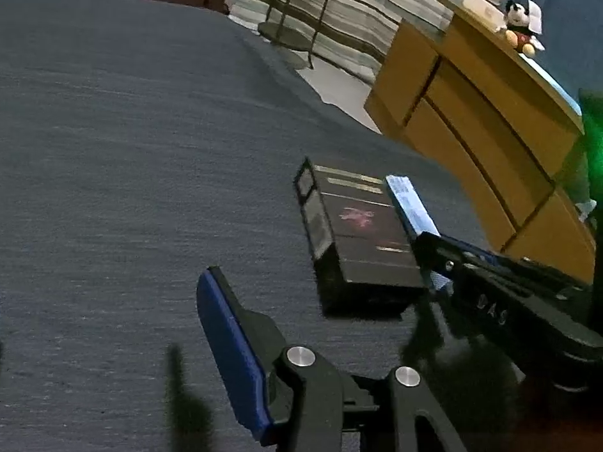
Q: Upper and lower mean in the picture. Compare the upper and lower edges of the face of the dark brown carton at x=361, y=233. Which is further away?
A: Upper.
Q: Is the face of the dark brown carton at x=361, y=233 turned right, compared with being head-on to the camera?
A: Yes.
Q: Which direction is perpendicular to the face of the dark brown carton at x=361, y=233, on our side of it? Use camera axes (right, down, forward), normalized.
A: [0.38, -0.65, -0.66]
